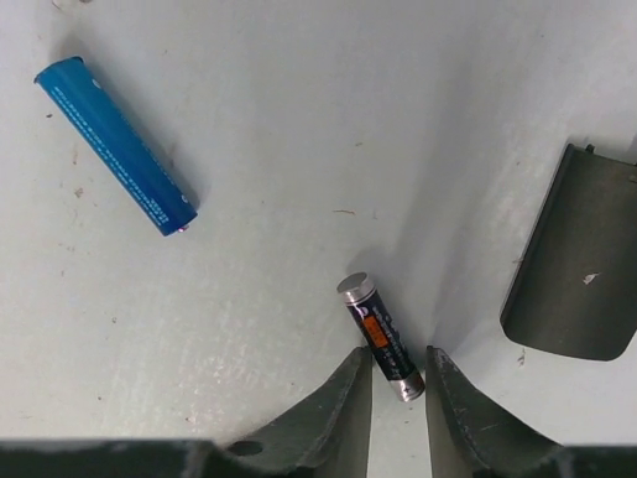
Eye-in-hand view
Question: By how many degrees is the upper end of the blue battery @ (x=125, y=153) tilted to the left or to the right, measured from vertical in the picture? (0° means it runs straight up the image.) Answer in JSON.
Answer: {"direction": "left", "degrees": 37}

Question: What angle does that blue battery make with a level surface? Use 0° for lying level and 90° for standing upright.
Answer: 2 deg

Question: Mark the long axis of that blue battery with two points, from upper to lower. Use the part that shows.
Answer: (x=56, y=63) and (x=183, y=229)

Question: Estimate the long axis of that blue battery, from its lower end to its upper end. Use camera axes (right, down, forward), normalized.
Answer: [-0.52, -0.82, -0.23]

